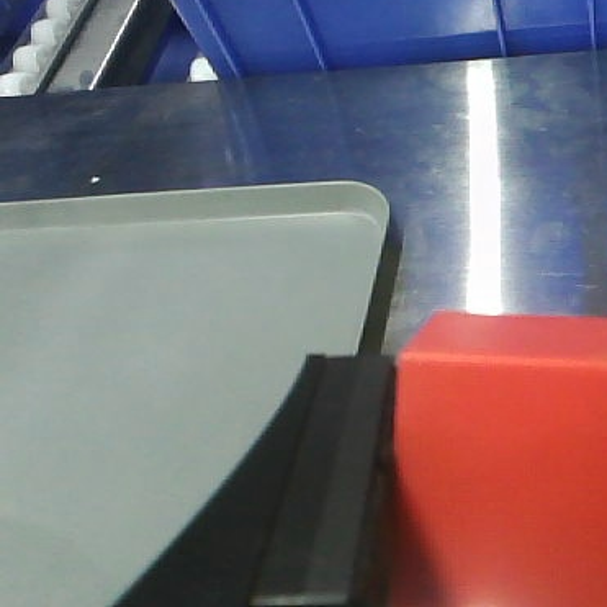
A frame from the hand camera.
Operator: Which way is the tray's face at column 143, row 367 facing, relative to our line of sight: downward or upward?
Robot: upward
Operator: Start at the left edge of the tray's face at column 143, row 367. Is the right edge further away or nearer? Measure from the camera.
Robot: nearer
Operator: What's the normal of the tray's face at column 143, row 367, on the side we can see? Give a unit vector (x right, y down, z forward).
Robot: (-0.34, -0.63, -0.70)
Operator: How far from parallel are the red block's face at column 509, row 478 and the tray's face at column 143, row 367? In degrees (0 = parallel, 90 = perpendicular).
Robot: 58 deg
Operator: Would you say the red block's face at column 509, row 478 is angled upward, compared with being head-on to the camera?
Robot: nope
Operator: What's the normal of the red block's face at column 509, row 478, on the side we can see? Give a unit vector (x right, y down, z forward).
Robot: (-0.19, 0.31, -0.93)
